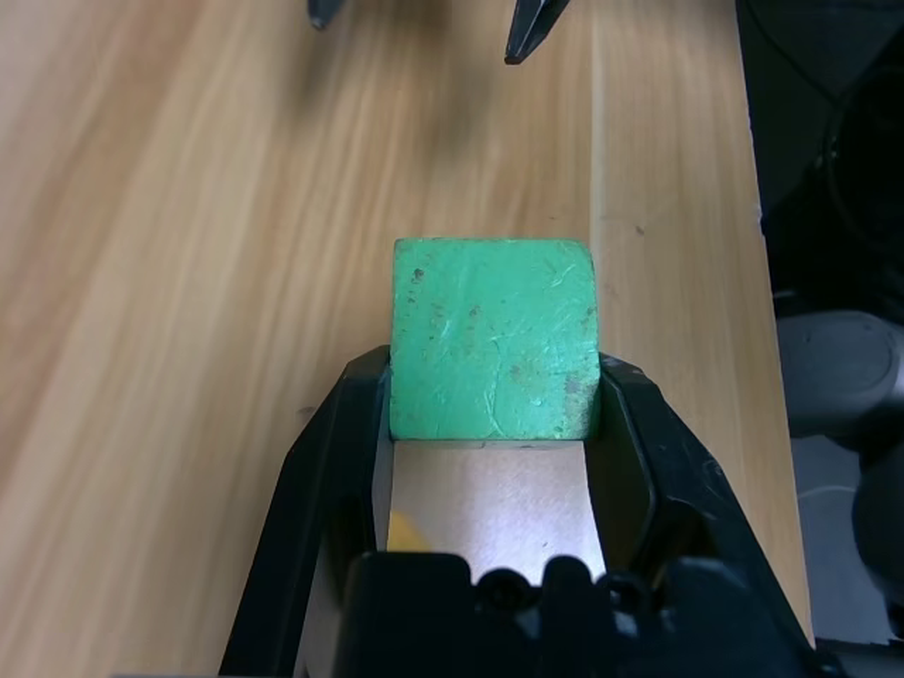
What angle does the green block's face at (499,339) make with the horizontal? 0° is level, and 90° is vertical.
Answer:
11 deg
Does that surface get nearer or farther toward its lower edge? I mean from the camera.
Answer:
nearer
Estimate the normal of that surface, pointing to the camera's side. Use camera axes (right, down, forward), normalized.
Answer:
[-0.01, -0.25, -0.97]
